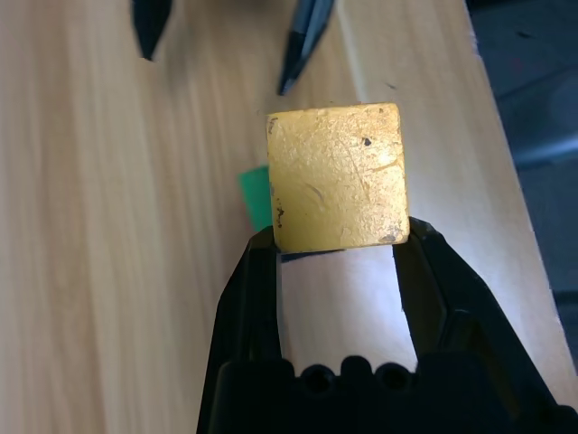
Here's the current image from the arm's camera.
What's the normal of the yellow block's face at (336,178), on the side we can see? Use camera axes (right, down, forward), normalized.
(-0.05, 0.01, -1.00)

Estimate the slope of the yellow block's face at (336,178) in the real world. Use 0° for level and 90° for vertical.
9 degrees

